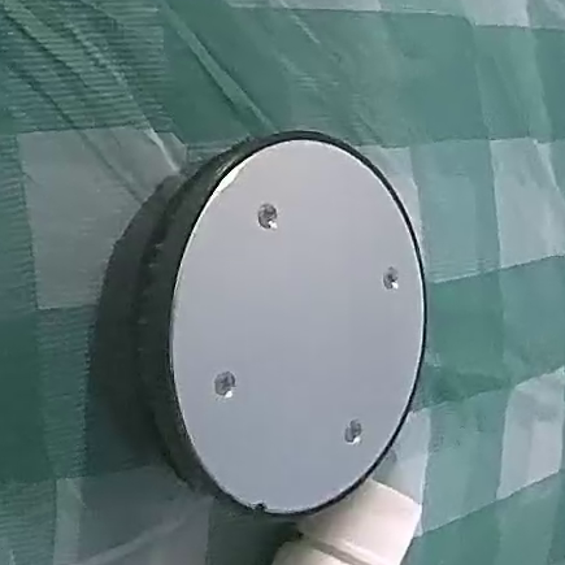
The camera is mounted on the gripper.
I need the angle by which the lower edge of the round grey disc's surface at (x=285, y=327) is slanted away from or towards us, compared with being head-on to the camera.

away by 4 degrees

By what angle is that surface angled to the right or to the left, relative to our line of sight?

right by 38 degrees

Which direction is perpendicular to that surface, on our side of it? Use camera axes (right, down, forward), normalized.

x=0.62, y=0.00, z=-0.79

